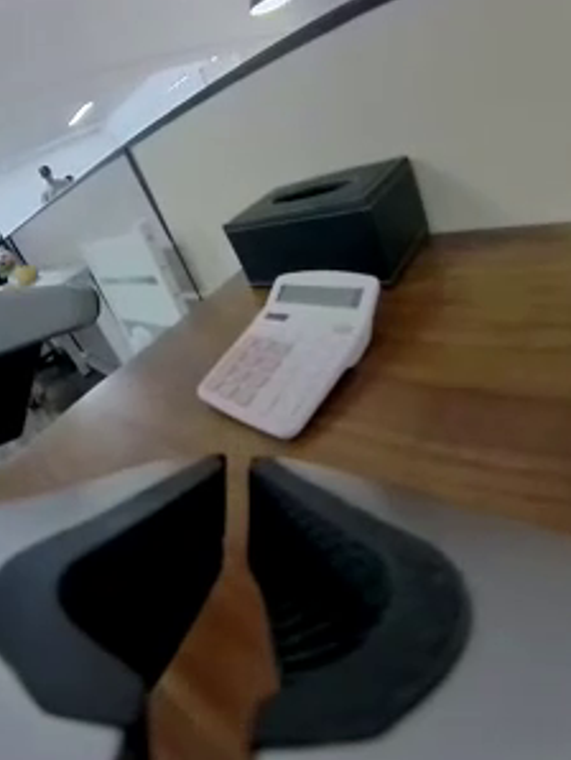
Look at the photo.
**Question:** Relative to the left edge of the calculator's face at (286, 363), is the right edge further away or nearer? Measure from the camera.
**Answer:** nearer

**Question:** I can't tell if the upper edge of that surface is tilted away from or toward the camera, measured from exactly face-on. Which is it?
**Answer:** away from the camera

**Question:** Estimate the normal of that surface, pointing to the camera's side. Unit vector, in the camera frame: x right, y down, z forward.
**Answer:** [-0.45, -0.59, -0.67]

